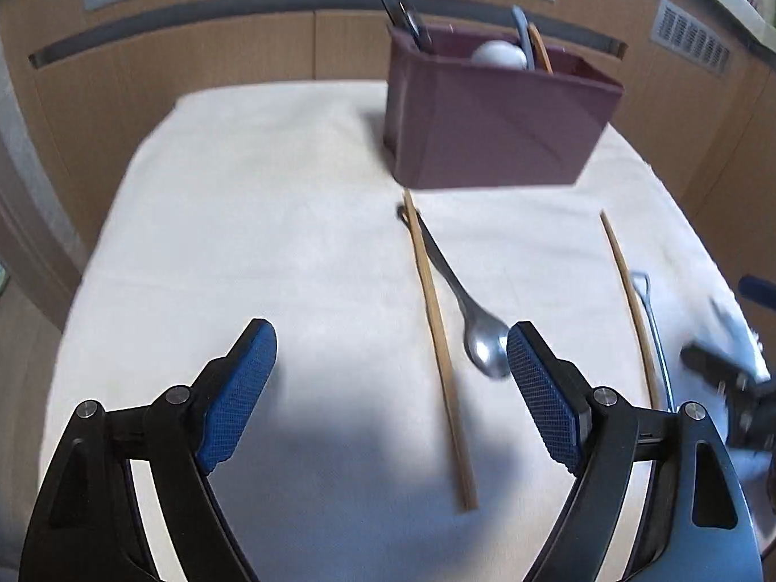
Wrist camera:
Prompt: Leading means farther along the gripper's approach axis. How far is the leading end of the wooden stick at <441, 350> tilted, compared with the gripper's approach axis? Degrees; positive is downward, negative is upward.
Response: -32

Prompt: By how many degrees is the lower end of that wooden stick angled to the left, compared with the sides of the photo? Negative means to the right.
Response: -12

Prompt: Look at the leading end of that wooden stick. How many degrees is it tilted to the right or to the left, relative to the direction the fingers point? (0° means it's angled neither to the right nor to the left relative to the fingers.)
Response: to the left by 8°

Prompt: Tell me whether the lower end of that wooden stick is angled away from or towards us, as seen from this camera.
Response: towards us

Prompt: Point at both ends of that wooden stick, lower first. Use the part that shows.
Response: <472, 510> and <406, 188>

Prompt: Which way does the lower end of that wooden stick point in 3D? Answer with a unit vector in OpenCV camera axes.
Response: x=0.11, y=0.84, z=-0.53

